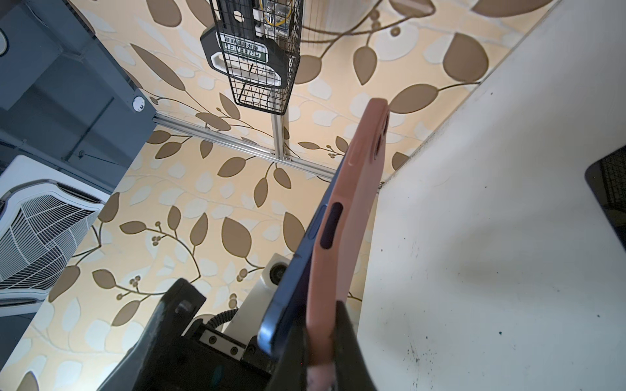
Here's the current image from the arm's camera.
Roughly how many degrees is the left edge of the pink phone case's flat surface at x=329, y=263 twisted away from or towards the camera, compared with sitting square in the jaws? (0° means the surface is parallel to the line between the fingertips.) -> towards by 4°
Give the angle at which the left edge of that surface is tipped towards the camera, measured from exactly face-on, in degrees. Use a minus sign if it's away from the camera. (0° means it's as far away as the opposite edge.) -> 7
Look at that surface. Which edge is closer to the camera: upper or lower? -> lower
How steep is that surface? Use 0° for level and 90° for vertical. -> 86°
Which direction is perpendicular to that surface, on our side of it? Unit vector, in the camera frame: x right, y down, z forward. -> x=0.05, y=-0.43, z=-0.90
